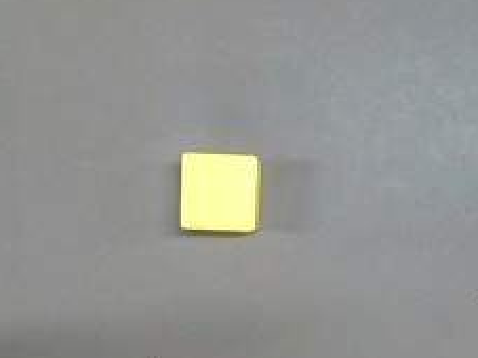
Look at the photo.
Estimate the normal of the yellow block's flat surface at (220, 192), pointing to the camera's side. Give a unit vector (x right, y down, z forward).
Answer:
(-0.21, 0.09, -0.97)
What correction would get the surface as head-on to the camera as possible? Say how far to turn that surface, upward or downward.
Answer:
Turn it up by 6 degrees.
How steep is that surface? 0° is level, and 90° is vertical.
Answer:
9 degrees.
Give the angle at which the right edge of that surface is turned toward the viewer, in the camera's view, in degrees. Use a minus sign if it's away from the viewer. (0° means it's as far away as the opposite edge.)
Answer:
13
